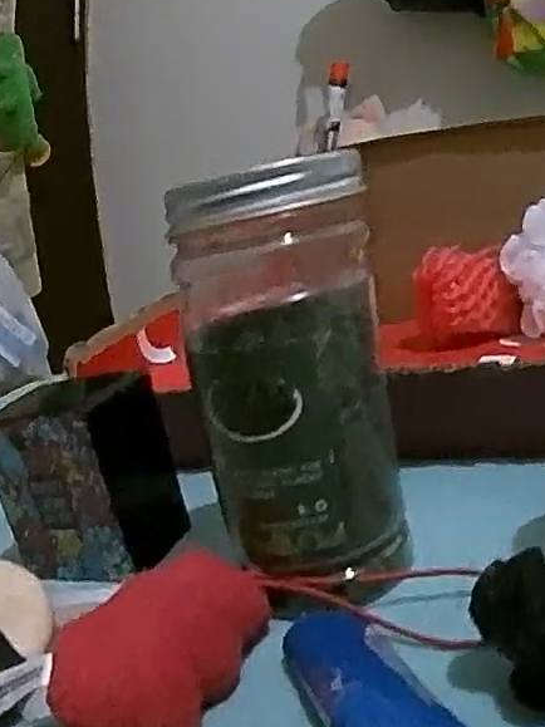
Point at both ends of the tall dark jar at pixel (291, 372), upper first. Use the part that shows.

(275, 159) and (325, 583)

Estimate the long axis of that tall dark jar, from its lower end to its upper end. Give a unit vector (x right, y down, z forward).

(-0.14, -0.97, -0.18)

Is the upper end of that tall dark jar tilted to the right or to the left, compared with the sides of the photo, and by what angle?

Left by 7 degrees

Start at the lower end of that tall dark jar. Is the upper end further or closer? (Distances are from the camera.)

Closer

